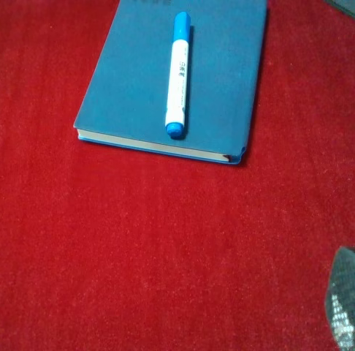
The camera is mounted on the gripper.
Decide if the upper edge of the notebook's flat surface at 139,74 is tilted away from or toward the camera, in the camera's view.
Away.

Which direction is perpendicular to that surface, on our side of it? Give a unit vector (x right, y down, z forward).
(0.04, -0.49, -0.87)

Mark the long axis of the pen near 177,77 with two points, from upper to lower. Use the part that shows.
182,12 and 173,137

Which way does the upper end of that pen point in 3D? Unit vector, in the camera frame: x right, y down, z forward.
(0.05, -0.86, 0.50)

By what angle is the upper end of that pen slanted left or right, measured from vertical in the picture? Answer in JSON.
{"direction": "right", "degrees": 4}

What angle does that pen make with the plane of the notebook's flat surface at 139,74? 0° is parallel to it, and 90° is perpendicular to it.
0 degrees.

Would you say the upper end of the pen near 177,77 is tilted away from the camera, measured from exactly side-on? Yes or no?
Yes.

